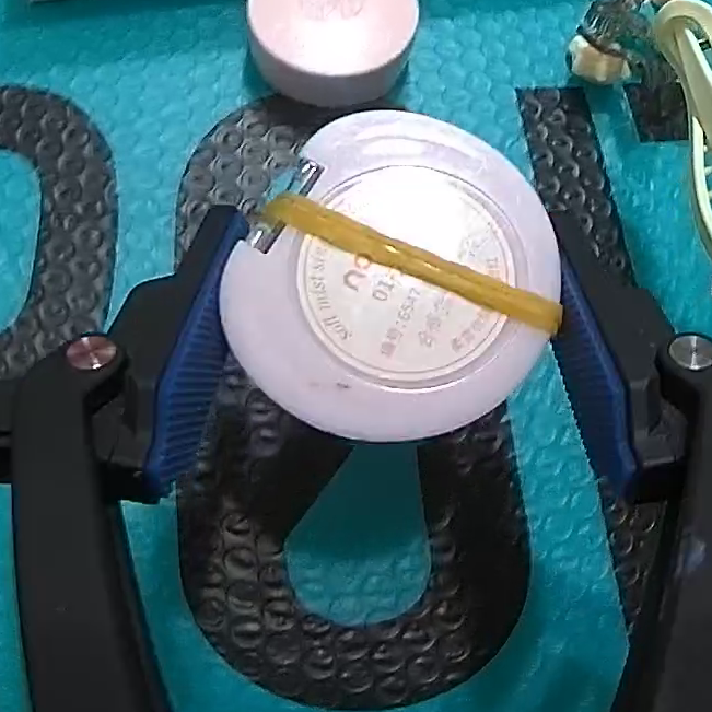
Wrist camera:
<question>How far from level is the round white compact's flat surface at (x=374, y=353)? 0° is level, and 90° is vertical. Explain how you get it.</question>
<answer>Normal (right, down, forward): (0.07, -0.14, -0.99)
Up: (0.09, -0.17, -0.98)
Result: 2°</answer>
